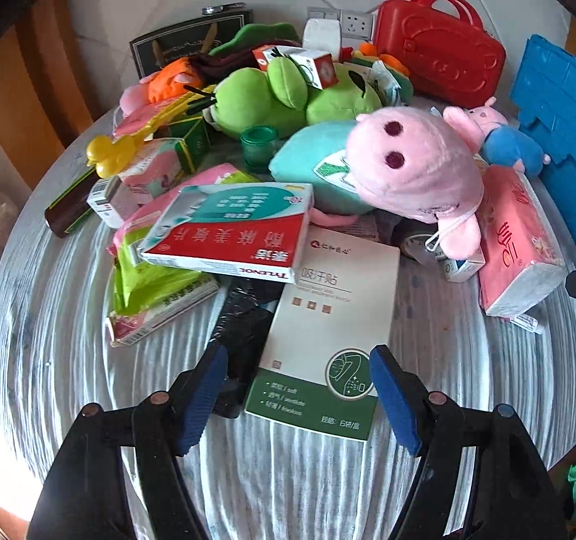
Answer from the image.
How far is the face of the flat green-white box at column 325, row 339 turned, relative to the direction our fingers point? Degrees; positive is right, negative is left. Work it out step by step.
Normal (right, down, forward): (-0.02, -0.48, -0.88)
Fingers: (0.02, -0.22, 0.97)
Result: -1
